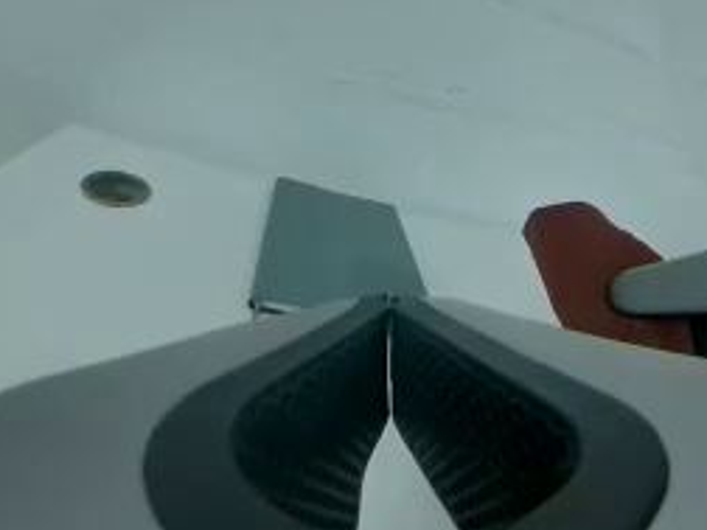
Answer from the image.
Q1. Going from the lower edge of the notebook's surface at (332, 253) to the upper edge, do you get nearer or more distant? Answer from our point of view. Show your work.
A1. Normal (right, down, forward): x=0.30, y=-0.79, z=-0.54
Result: more distant

